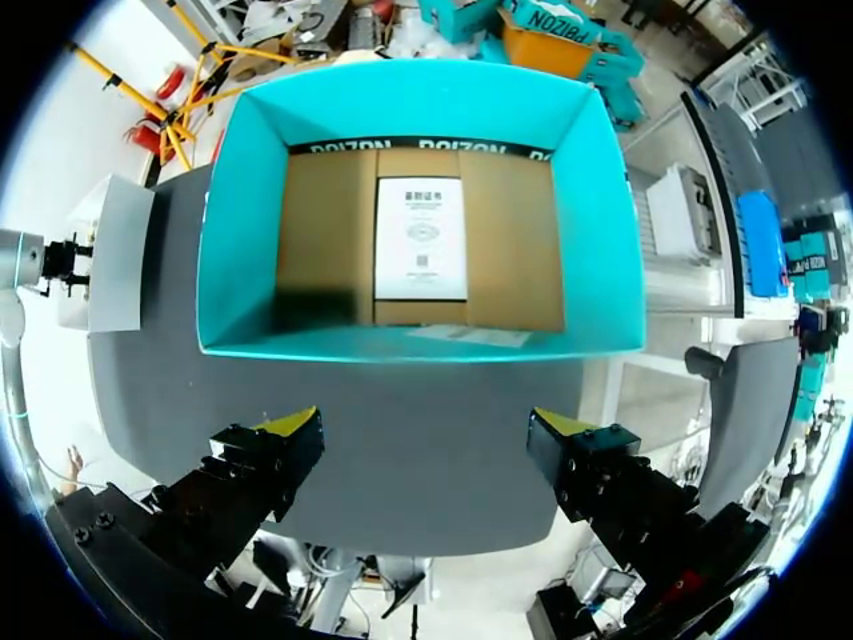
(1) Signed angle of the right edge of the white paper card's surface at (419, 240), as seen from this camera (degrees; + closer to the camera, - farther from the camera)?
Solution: 1
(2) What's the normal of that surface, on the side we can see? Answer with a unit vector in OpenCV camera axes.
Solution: [0.00, 0.03, -1.00]
